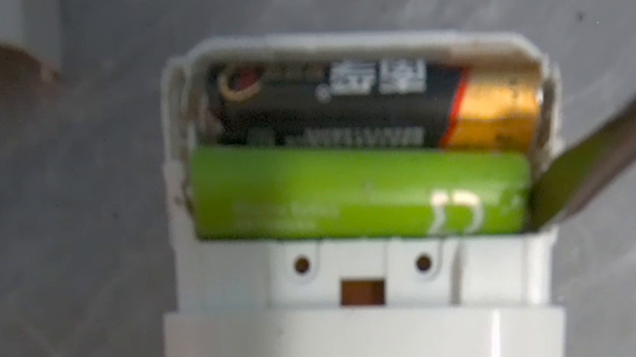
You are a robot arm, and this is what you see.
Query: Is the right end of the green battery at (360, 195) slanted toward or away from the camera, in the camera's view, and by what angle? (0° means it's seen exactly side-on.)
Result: 1° toward the camera
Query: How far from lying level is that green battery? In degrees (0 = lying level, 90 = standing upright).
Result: 8°
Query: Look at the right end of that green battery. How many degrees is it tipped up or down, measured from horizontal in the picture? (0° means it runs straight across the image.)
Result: 1° down
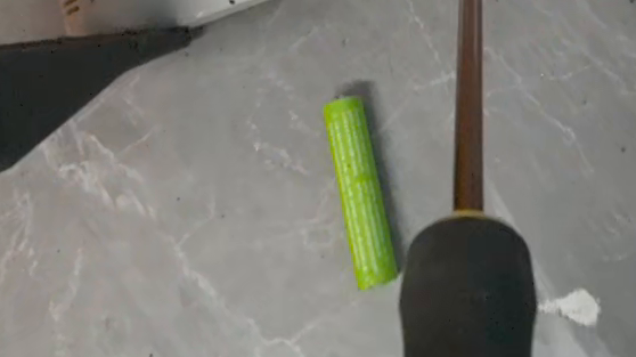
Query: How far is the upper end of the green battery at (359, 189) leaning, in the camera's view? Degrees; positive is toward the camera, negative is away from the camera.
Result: -4
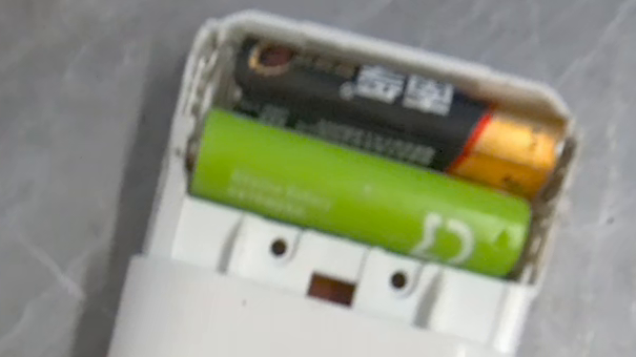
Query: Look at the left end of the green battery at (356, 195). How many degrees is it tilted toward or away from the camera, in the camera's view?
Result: 5° toward the camera
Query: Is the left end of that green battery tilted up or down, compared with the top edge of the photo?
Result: Up
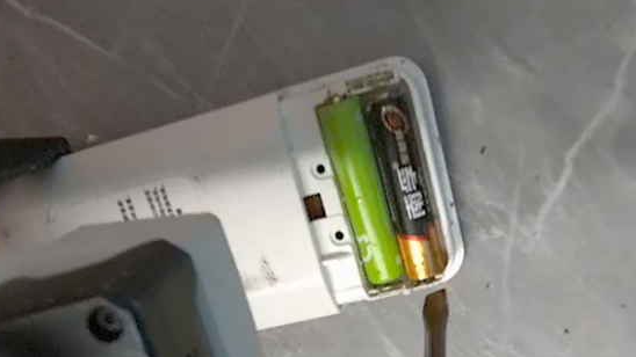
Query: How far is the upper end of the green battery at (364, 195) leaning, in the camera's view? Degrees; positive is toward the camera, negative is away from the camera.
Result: 6
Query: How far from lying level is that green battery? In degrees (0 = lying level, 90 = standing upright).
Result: 5°
